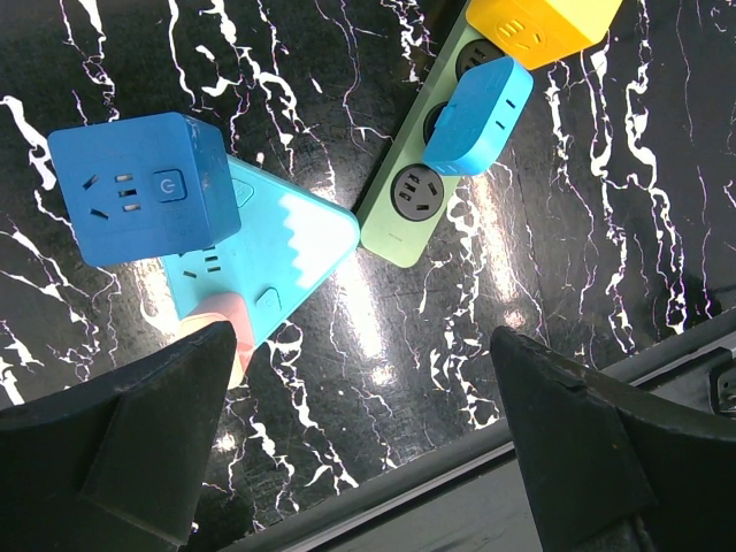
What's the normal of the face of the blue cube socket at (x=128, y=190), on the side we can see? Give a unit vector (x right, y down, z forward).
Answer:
(0.07, 0.22, -0.97)
